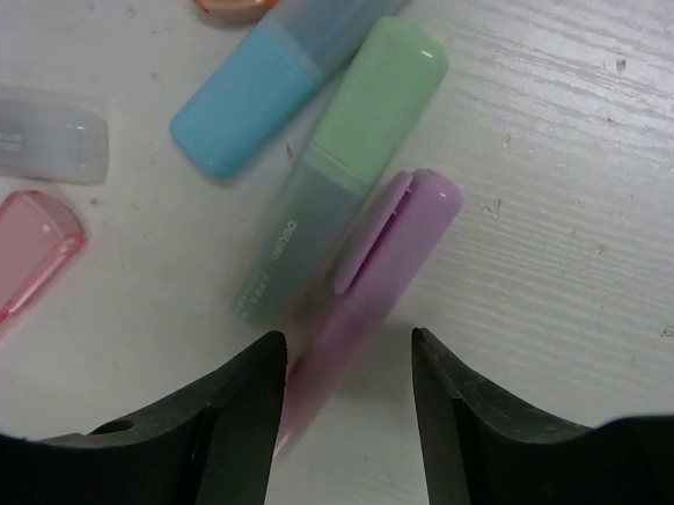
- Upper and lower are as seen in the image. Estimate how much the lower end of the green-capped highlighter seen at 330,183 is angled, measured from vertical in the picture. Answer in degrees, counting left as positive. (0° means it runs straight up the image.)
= 29
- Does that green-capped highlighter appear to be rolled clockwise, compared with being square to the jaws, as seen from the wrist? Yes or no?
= yes
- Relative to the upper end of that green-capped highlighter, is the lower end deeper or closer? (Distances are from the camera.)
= deeper
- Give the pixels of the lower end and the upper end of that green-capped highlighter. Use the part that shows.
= 252,324 and 417,28
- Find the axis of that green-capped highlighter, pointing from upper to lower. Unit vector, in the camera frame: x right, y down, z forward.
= x=-0.49, y=0.83, z=0.29
